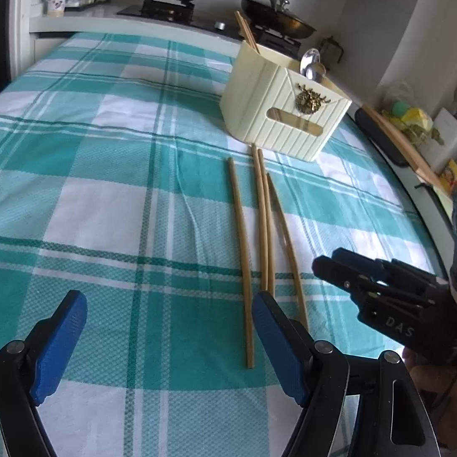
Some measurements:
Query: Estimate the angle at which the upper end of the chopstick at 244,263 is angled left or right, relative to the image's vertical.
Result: 5° left
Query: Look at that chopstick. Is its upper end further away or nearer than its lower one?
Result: further away
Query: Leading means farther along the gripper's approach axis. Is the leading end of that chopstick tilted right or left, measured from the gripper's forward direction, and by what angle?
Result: 6° right
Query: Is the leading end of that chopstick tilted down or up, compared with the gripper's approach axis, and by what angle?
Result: 37° up
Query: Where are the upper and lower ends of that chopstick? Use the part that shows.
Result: 231,157 and 250,368
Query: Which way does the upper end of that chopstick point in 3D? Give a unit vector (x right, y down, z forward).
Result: [-0.06, -0.79, 0.61]
